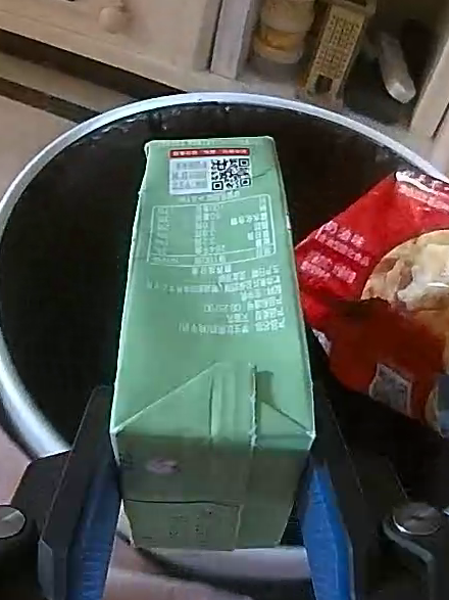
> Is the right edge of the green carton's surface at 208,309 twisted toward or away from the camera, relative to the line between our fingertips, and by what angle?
Toward the camera by 2 degrees.
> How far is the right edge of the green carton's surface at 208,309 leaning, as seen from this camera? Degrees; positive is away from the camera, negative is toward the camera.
-2
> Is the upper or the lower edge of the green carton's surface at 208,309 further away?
The upper edge.
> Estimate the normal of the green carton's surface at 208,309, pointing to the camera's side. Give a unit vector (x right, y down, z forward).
[-0.01, -0.68, -0.73]
